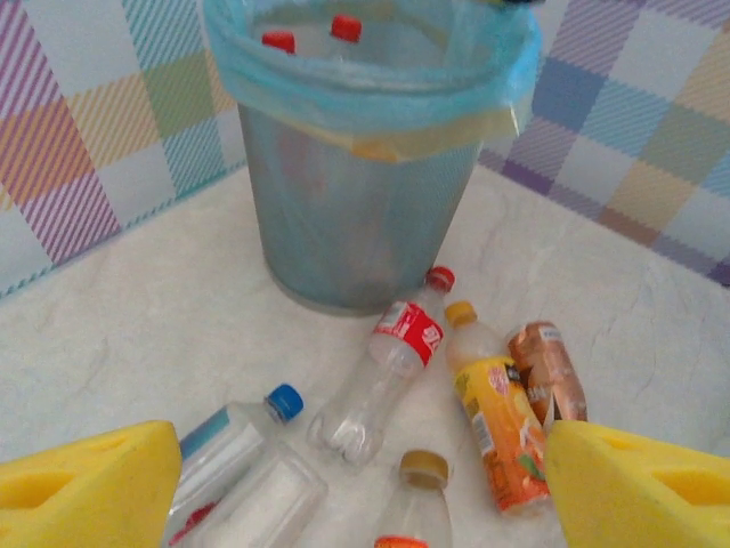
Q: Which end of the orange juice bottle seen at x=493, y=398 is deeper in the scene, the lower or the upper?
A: upper
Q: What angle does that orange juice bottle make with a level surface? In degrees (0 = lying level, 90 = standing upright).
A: 4 deg
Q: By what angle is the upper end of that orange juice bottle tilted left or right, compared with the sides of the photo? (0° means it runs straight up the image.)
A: left by 20 deg
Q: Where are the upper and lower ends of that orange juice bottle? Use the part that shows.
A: x=458, y=302 and x=533, y=509
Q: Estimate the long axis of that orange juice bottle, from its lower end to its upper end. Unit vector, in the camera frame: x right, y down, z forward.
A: (-0.13, -0.71, 0.70)
